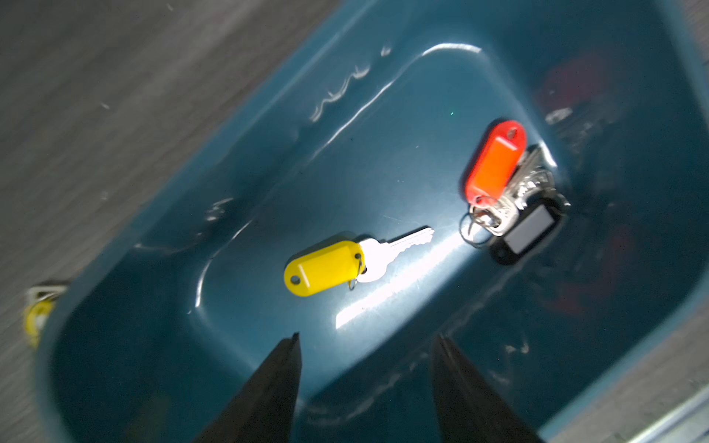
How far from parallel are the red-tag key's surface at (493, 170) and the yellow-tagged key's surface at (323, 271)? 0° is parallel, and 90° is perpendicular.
5 degrees
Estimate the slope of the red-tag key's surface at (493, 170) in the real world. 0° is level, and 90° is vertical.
3 degrees
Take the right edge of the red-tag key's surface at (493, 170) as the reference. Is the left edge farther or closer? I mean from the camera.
closer
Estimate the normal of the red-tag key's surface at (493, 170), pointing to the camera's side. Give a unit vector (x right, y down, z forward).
x=0.07, y=0.24, z=-0.97
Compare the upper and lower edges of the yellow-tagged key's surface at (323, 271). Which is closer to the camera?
upper
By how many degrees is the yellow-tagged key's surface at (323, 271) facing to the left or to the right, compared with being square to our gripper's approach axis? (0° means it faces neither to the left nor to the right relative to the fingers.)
right by 4 degrees
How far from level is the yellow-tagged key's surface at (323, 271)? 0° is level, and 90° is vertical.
2 degrees
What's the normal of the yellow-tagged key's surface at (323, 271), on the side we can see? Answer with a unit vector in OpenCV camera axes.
x=0.04, y=0.17, z=-0.98
